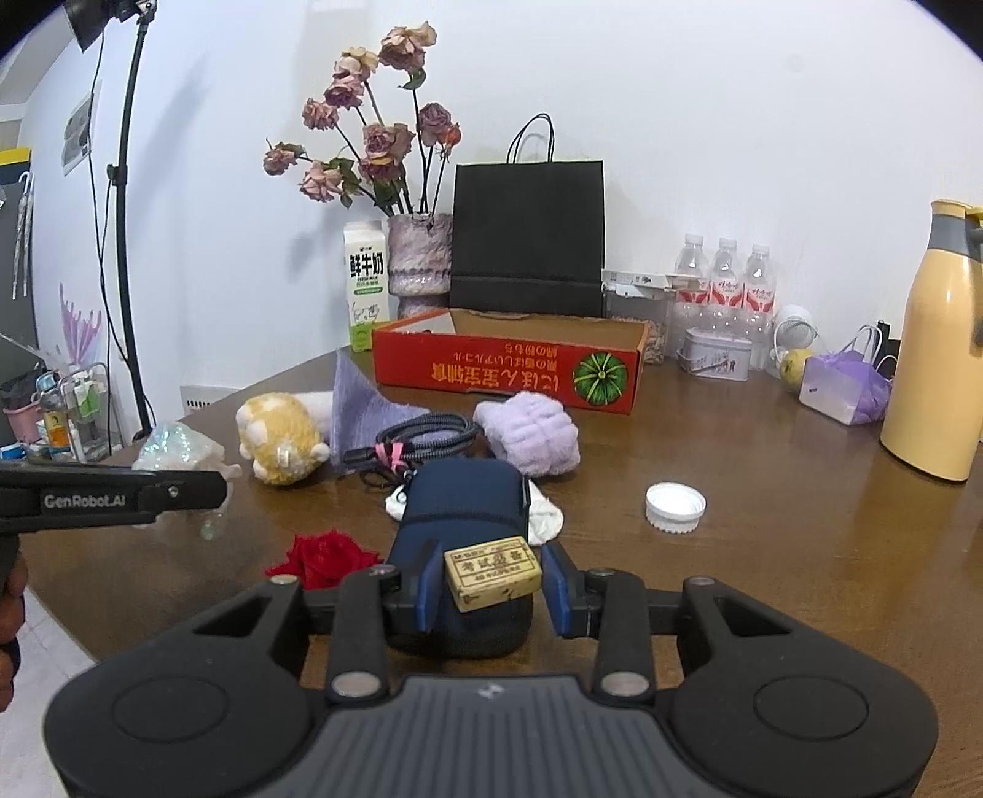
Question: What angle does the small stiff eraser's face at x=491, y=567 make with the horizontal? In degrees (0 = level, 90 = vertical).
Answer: 6 degrees

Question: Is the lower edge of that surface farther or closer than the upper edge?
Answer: closer

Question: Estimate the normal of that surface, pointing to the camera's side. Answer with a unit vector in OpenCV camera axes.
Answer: x=0.00, y=-0.91, z=-0.42

